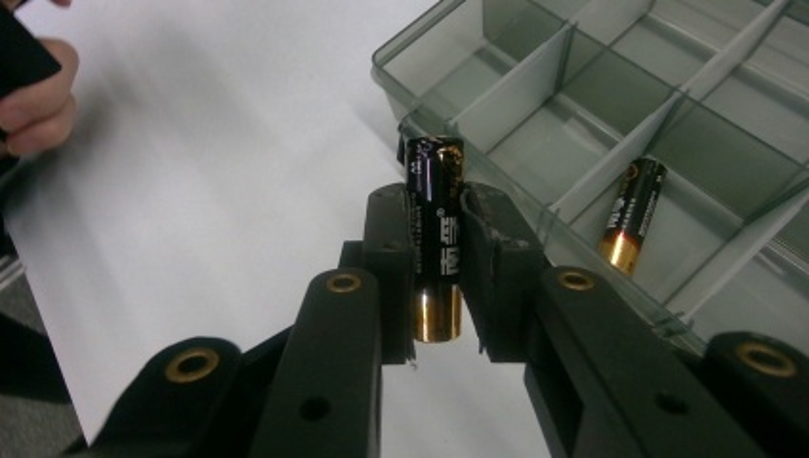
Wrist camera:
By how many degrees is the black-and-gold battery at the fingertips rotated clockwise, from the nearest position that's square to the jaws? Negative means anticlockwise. -3
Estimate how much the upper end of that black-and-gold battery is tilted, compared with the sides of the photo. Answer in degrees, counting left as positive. 2
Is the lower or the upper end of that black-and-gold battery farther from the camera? Lower.
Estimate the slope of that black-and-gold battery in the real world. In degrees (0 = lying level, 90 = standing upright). 28 deg.
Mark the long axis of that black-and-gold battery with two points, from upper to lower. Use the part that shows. (435,137) and (441,340)
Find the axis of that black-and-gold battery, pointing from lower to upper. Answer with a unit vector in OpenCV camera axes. x=-0.04, y=-0.99, z=-0.14
